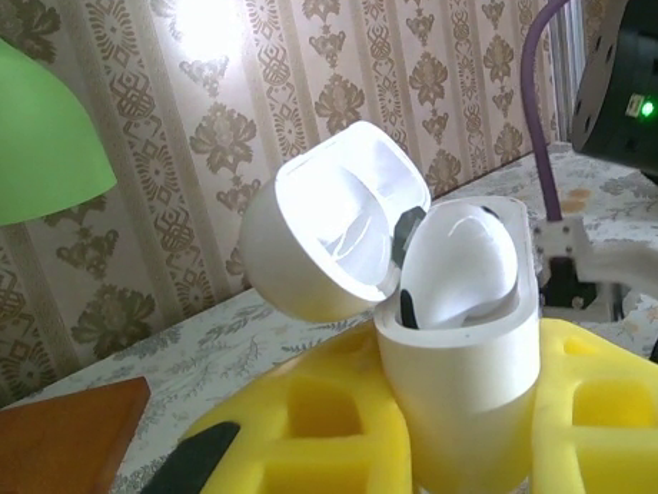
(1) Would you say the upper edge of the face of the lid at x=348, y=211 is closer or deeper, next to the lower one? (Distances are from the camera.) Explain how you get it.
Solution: Normal (right, down, forward): x=0.57, y=-0.28, z=-0.77
Result: deeper
